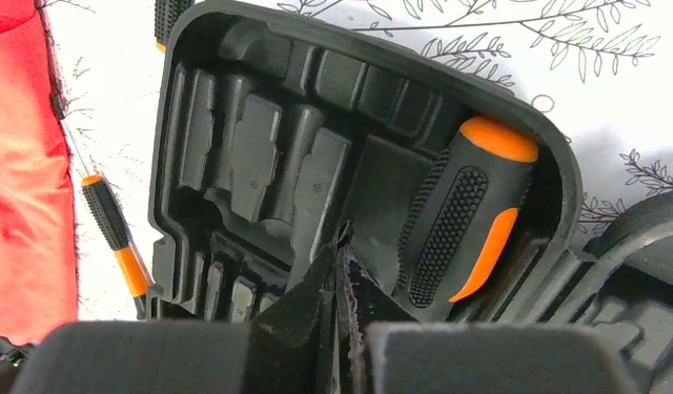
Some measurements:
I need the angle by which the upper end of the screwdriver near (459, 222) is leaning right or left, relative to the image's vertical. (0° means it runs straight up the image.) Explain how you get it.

Ends: upper (503, 123); lower (415, 318)
Result: 24 degrees right.

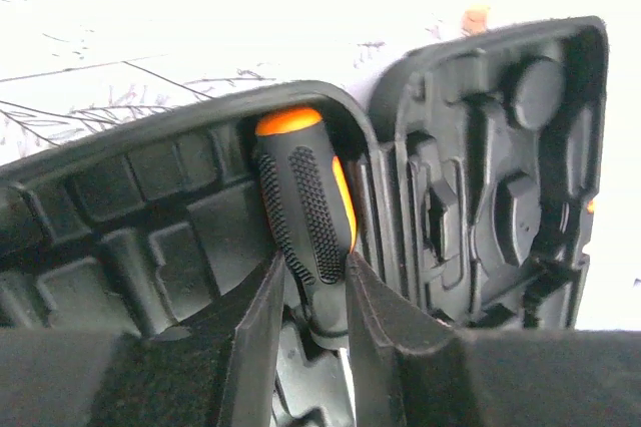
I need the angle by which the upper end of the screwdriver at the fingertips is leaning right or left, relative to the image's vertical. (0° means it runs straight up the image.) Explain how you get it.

Ends: upper (286, 109); lower (325, 285)
Result: 12 degrees left.

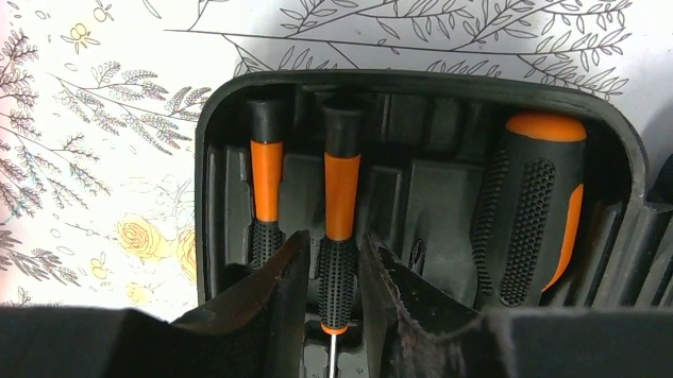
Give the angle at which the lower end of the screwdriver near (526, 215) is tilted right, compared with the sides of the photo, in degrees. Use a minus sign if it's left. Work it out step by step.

Ends: lower (504, 315); upper (547, 113)
Result: -12

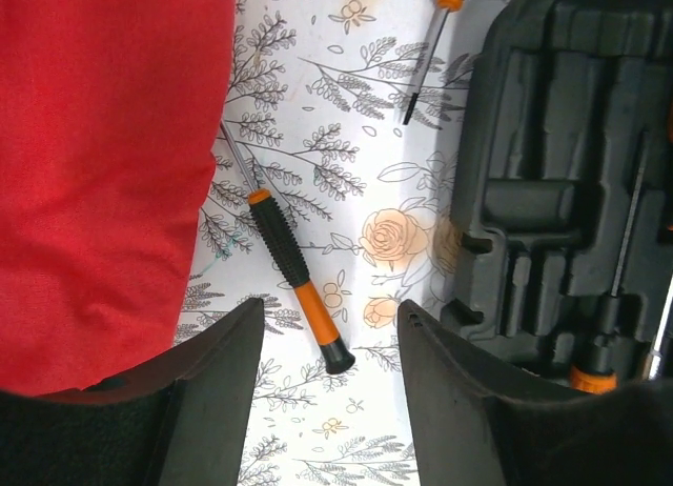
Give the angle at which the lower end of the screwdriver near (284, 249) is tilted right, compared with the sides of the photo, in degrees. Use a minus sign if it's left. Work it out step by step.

Ends: lower (344, 371); upper (222, 121)
Result: 26

